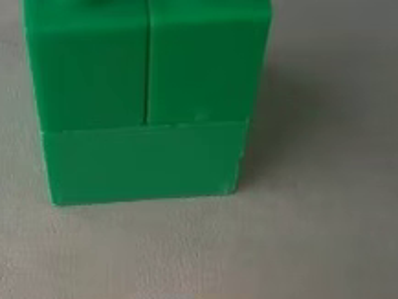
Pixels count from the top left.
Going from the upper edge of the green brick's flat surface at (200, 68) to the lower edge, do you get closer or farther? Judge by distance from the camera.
Farther.
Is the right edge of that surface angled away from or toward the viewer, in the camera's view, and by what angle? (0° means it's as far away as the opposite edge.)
7° away.
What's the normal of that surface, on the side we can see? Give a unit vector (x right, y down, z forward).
(0.09, 0.60, -0.80)
